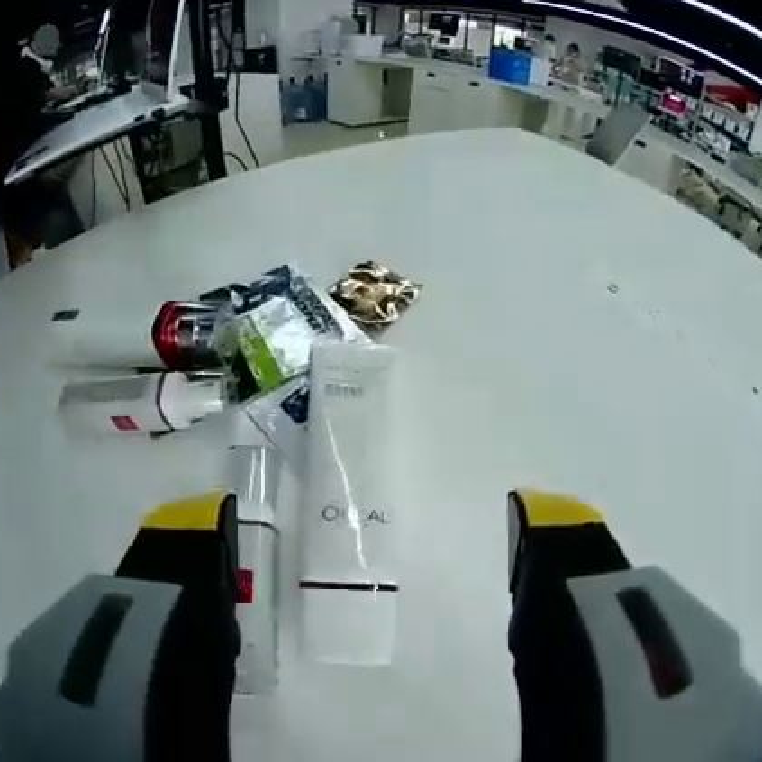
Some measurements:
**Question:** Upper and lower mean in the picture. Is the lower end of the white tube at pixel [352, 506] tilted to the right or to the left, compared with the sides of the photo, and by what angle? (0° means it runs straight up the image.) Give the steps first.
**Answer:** Ends: lower [349, 665]; upper [356, 344]
Result: 1° left

